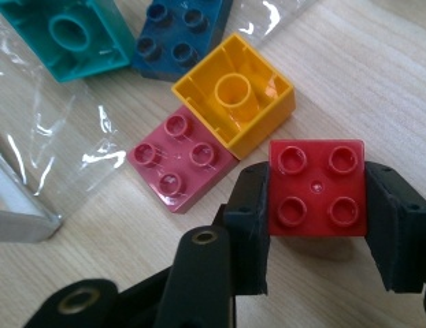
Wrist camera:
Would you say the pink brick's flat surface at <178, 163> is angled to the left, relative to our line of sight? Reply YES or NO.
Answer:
YES
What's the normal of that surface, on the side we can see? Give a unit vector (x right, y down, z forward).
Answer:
[-0.31, -0.12, -0.94]
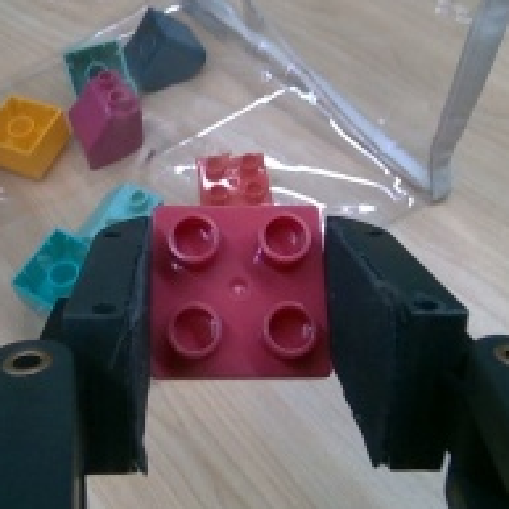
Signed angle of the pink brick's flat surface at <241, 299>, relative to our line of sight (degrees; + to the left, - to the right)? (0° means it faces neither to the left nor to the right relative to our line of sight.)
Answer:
-2
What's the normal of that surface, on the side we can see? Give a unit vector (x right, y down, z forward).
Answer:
[0.05, -0.24, -0.97]
